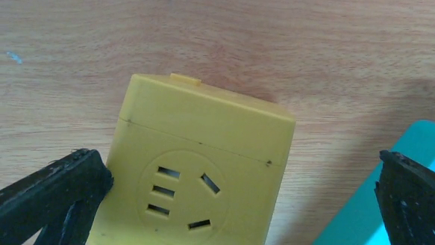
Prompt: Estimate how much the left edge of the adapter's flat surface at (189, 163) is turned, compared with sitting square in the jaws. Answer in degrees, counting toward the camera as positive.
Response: 2

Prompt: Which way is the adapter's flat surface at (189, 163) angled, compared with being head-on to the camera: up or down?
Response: down

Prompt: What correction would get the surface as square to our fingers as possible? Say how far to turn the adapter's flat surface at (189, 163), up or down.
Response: turn it down by 29°

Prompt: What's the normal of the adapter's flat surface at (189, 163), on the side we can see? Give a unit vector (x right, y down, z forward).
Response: (-0.04, 0.15, -0.99)

